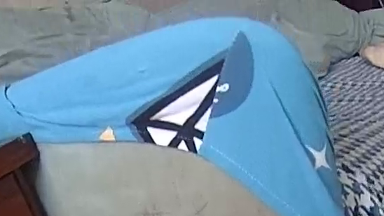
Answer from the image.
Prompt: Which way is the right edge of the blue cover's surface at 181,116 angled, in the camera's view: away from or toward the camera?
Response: toward

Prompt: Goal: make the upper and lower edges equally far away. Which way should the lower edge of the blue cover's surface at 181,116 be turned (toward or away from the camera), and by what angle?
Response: turn it toward the camera by 11 degrees

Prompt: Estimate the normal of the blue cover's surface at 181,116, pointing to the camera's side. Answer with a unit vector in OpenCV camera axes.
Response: (-0.50, 0.15, -0.86)

